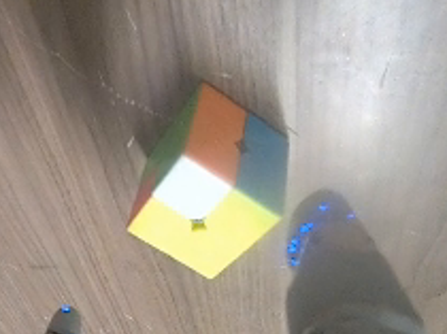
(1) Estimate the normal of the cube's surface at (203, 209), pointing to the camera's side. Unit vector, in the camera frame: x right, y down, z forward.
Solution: x=-0.09, y=0.60, z=-0.79
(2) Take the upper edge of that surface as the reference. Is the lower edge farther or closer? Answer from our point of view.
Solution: Farther
